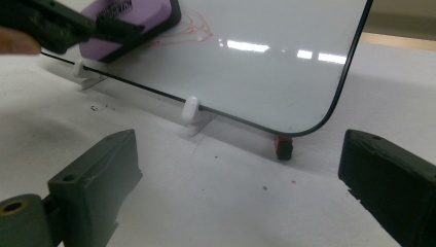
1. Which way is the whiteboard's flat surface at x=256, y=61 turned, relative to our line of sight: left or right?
left
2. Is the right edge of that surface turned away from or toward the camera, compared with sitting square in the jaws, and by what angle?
toward by 26°
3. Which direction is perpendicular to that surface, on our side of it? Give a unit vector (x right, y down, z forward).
x=-0.42, y=-0.02, z=-0.91
